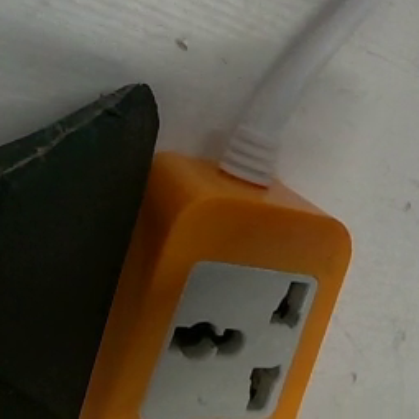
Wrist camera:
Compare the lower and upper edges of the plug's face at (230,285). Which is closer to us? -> Upper.
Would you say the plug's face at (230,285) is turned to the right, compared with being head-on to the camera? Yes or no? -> Yes.
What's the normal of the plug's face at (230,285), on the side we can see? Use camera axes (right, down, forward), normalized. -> [0.44, 0.34, -0.83]
